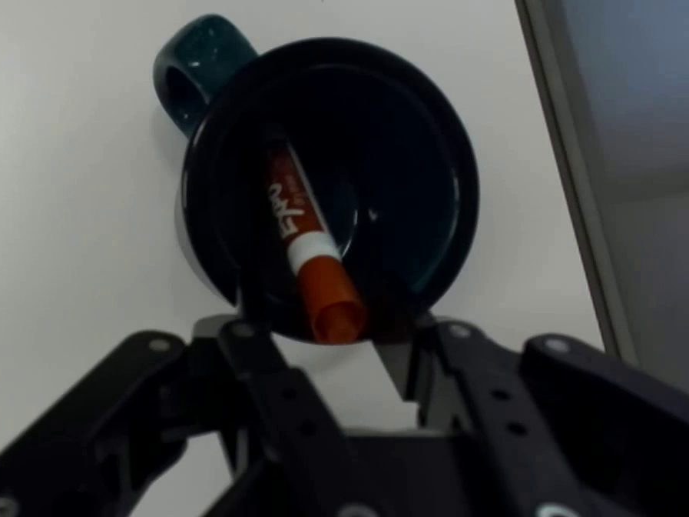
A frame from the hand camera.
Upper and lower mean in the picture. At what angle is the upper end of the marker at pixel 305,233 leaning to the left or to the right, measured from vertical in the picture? Left by 19 degrees.
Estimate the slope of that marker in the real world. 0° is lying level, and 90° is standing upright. 46 degrees.
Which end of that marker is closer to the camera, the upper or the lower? Lower.
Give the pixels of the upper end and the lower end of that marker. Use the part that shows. 266,125 and 344,344
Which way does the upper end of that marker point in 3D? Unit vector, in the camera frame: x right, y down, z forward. [-0.27, -0.68, 0.68]
